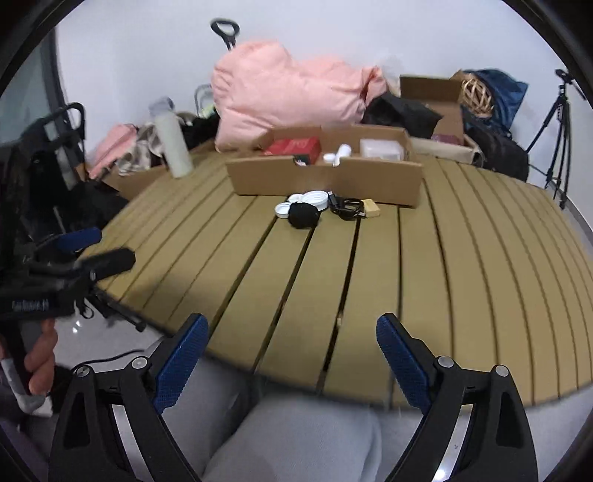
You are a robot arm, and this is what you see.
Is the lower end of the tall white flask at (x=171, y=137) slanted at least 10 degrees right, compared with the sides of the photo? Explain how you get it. Ends: lower (x=184, y=175); upper (x=159, y=99)
Result: Yep
